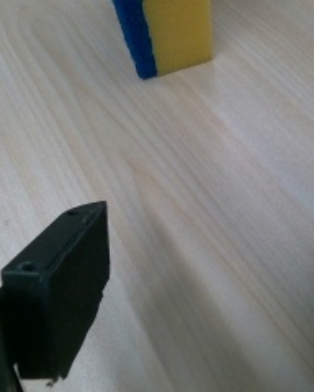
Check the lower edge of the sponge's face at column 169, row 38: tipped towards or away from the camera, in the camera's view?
Away from the camera
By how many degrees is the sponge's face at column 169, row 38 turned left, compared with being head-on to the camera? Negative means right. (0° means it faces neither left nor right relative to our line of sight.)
-17
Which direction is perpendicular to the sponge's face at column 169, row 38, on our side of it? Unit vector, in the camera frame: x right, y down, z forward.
[0.24, 0.83, -0.50]
